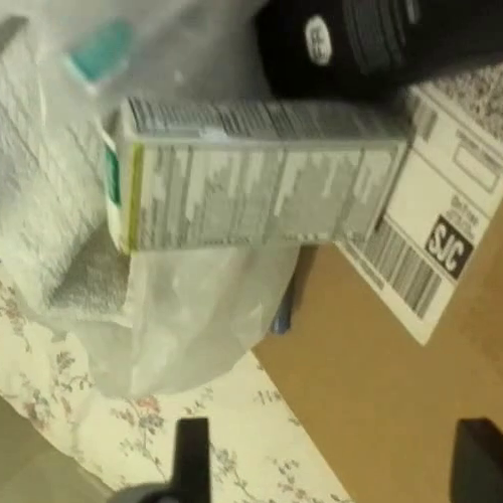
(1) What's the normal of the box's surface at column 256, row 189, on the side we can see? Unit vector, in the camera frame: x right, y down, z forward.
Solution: [0.34, 0.69, -0.64]
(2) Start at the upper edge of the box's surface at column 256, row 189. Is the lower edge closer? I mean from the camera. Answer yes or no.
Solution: no
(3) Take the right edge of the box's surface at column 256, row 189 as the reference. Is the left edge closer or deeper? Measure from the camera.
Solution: closer
